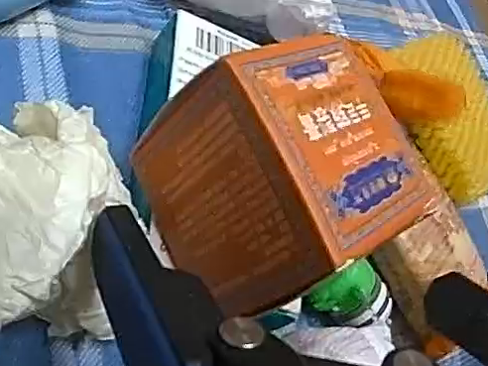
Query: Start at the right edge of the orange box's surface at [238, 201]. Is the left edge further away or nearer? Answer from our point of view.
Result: further away
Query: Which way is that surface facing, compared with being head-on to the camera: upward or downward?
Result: down
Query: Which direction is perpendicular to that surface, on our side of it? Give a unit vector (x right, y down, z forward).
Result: [-0.65, 0.25, -0.72]
